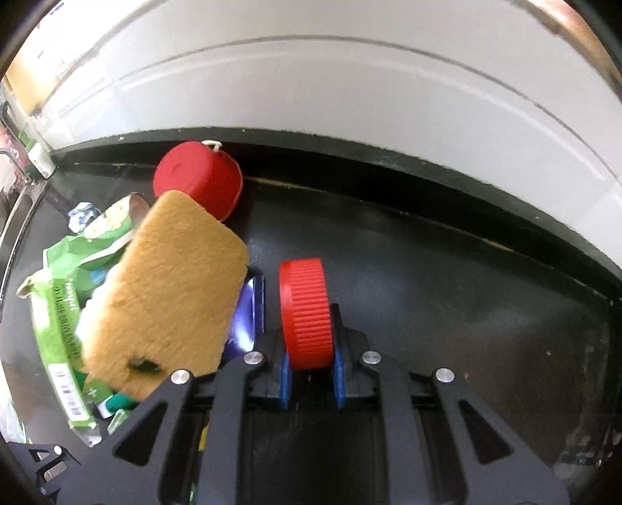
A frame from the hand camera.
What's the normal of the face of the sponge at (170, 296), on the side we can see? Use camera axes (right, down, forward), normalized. [0.75, -0.26, -0.60]
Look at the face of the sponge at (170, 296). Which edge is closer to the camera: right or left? the left edge
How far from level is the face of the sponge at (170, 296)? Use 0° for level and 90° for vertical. 52 degrees
